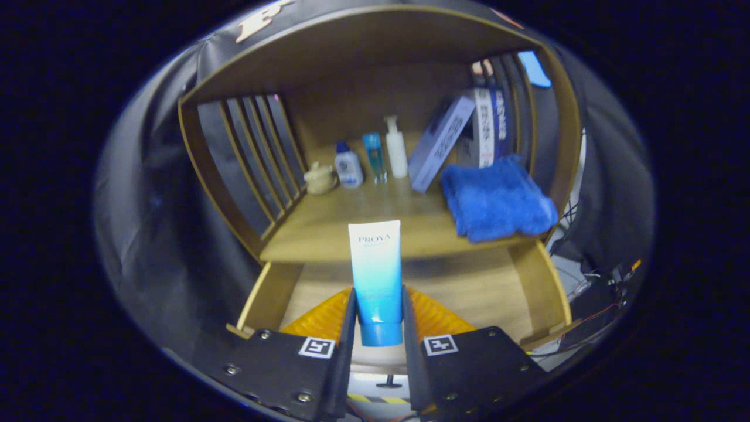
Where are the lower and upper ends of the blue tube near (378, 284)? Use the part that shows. (383, 346) and (374, 221)
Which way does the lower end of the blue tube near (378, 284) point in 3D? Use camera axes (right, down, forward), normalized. [0.05, 0.94, -0.32]
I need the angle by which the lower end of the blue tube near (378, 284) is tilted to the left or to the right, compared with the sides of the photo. right by 4°
